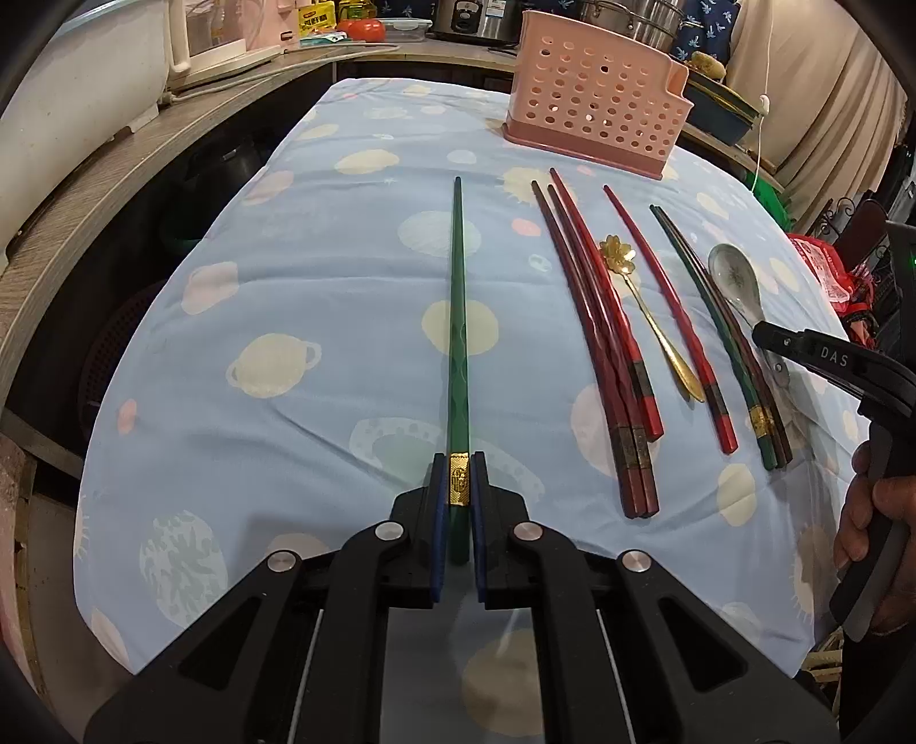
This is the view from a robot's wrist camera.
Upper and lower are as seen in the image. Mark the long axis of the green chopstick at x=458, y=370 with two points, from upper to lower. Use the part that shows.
x=457, y=177 and x=459, y=564

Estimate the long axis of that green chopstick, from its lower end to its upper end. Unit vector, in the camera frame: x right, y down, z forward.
x=0.00, y=-0.84, z=0.55

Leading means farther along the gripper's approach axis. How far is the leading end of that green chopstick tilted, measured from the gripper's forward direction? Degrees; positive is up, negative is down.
41

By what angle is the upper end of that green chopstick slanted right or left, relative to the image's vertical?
0°.

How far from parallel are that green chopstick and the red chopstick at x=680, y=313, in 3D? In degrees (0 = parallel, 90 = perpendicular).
3°.

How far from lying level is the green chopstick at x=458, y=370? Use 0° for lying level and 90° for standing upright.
2°.

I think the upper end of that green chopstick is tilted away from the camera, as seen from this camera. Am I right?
Yes.

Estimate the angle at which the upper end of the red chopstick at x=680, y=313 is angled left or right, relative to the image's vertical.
25° left.

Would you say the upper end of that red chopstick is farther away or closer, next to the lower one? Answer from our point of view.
Farther away.

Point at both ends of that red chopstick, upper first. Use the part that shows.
x=604, y=185 and x=731, y=453

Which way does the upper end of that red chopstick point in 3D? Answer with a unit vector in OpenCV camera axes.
x=-0.04, y=-0.86, z=0.51

